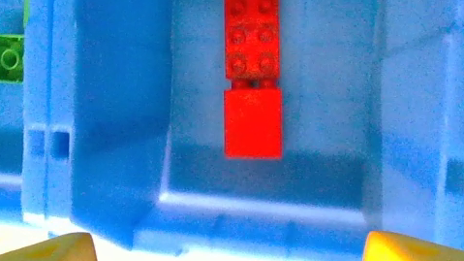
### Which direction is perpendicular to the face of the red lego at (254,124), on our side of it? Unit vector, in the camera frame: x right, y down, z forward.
(-0.12, 0.10, -0.99)

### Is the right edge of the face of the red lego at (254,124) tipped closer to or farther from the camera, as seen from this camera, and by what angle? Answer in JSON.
{"direction": "closer", "degrees": 3}

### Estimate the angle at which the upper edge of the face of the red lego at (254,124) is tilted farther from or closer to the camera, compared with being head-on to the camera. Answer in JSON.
{"direction": "closer", "degrees": 5}

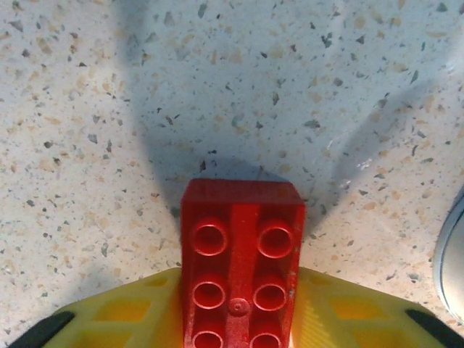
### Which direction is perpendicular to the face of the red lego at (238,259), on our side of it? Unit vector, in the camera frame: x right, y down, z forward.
(0.00, 0.24, -0.97)

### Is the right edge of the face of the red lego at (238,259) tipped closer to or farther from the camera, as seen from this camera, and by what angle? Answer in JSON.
{"direction": "farther", "degrees": 2}

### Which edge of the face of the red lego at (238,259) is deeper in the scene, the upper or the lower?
the lower edge

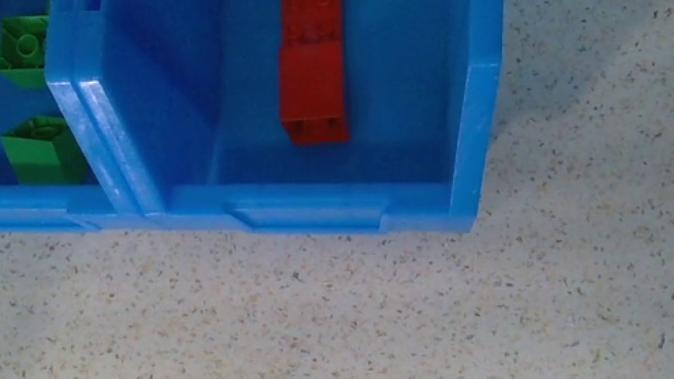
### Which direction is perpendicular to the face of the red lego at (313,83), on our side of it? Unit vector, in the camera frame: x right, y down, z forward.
(-0.11, -0.31, -0.94)

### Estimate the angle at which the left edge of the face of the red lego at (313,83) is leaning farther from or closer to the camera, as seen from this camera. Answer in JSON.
{"direction": "farther", "degrees": 10}

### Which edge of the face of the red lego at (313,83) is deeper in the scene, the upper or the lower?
the upper edge

